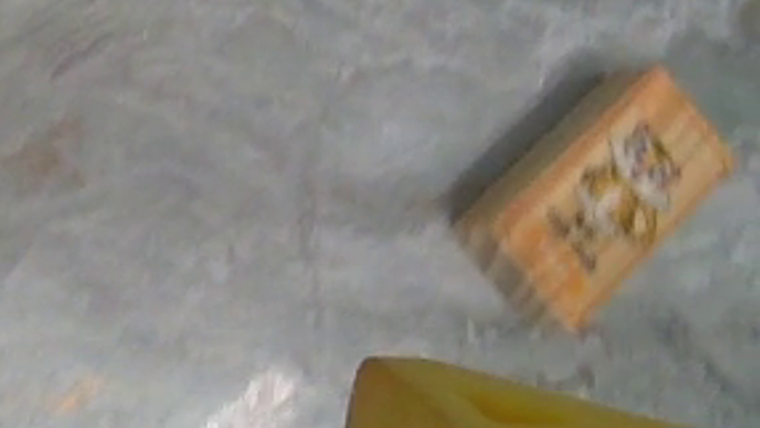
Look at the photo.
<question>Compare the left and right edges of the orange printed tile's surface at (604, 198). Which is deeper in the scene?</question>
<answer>right</answer>
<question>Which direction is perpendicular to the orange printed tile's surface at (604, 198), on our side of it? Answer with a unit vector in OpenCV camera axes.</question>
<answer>[0.51, -0.03, -0.86]</answer>
